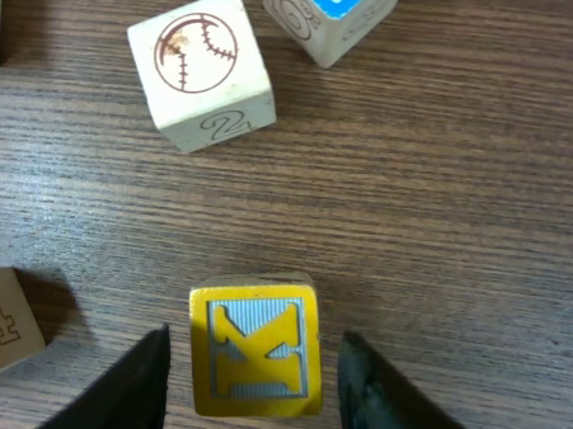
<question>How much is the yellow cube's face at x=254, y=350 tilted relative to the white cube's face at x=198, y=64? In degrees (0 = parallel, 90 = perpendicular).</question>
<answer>2 degrees</answer>
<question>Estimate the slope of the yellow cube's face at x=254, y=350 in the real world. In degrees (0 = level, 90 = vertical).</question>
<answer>1 degree</answer>
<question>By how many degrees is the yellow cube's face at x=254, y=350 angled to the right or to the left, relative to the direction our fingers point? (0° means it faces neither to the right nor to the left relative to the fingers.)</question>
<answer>4 degrees left</answer>
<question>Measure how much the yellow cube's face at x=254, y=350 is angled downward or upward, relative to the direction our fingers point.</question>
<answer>29 degrees up</answer>
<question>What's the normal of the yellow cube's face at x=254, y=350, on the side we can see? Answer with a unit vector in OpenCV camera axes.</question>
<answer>x=0.01, y=-0.05, z=-1.00</answer>
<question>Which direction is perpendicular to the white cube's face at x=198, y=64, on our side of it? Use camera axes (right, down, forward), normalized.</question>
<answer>x=-0.02, y=-0.03, z=-1.00</answer>
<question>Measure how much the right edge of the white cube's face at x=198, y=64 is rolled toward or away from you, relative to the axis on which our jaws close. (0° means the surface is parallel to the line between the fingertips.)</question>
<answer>5 degrees toward</answer>
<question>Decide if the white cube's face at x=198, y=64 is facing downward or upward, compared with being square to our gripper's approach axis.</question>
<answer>up</answer>
